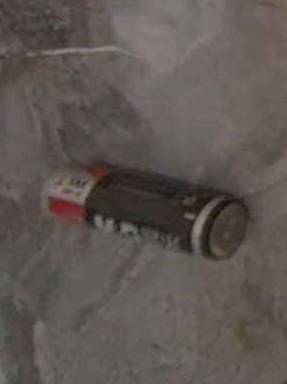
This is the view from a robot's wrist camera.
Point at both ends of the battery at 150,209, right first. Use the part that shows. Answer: 244,234 and 47,182
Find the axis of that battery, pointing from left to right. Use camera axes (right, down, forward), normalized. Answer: (0.67, 0.24, -0.70)
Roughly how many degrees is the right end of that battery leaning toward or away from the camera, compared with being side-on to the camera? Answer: Toward the camera by 44 degrees.
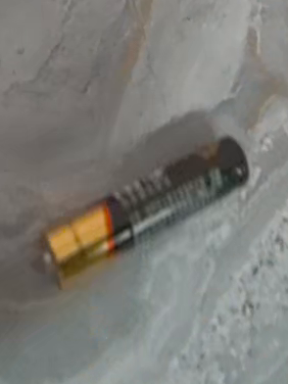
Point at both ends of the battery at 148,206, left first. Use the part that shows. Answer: 47,260 and 245,154
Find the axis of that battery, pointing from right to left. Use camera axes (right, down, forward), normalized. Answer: (-0.87, 0.39, -0.30)
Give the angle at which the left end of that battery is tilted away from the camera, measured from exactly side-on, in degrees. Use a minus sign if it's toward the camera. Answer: -18
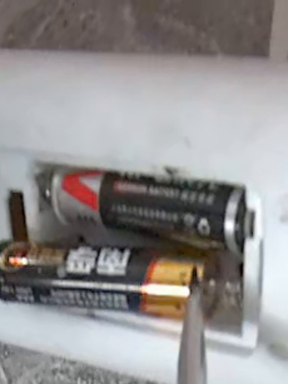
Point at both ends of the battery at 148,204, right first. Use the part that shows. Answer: 250,219 and 43,190
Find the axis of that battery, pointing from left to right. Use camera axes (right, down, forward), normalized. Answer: (0.80, 0.08, -0.60)
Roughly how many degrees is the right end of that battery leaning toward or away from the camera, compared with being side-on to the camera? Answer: Toward the camera by 37 degrees.
